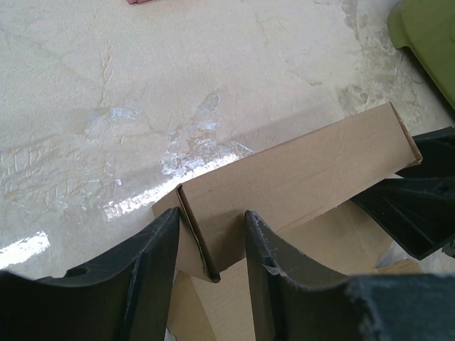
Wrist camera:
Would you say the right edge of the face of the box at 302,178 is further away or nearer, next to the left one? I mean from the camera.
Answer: further away
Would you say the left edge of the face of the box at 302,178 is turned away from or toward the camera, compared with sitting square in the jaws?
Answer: toward
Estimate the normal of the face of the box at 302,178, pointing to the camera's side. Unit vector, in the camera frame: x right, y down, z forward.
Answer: (0.36, -0.22, -0.91)
